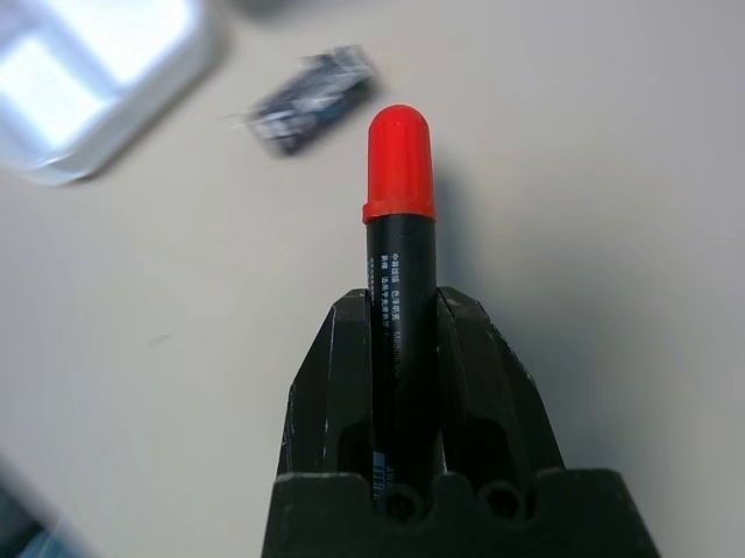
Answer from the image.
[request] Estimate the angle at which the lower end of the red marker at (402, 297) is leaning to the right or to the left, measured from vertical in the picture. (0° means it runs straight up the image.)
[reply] Right by 2°
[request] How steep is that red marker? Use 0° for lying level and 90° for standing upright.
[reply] 2°
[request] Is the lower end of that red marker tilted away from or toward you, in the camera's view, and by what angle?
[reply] Toward by 5°
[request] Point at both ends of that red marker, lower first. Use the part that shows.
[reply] (409, 494) and (395, 106)
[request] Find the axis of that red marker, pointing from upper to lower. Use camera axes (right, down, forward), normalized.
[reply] (0.03, 0.99, -0.12)
